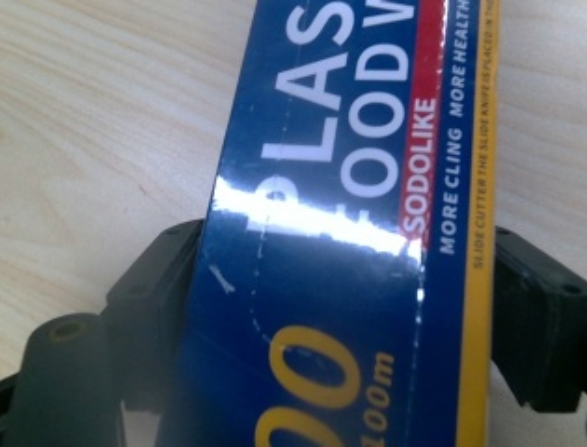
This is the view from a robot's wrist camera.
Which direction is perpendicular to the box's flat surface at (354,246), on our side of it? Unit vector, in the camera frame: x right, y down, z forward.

[-0.24, -0.29, -0.93]

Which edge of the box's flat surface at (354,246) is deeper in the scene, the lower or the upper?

upper

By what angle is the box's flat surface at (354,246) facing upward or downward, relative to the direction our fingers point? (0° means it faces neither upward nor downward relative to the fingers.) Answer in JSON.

{"direction": "up", "degrees": 35}

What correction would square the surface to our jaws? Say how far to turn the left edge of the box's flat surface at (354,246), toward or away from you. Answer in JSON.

{"turn": "toward", "degrees": 14}

